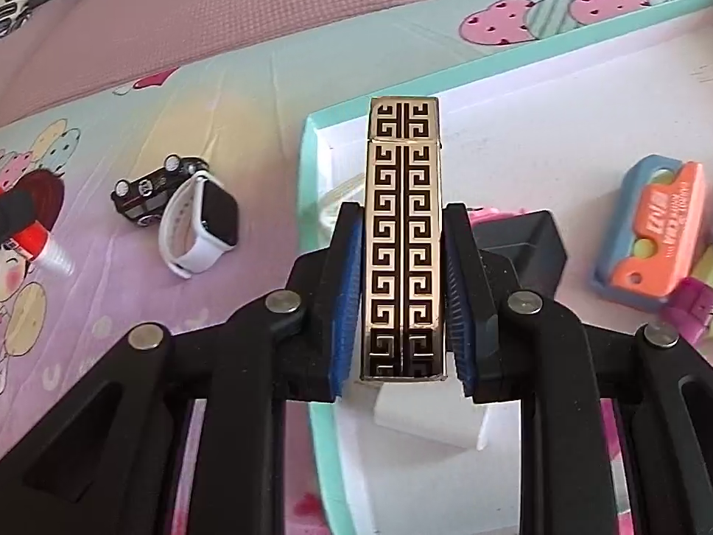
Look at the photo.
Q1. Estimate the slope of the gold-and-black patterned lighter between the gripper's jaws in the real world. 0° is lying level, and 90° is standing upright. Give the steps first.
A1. Ends: upper <399, 96>; lower <407, 382>
Axis, lower to upper (right, down, forward): [0.02, -0.96, 0.28]
Up: [-0.33, -0.40, -0.86]
Result: 8°.

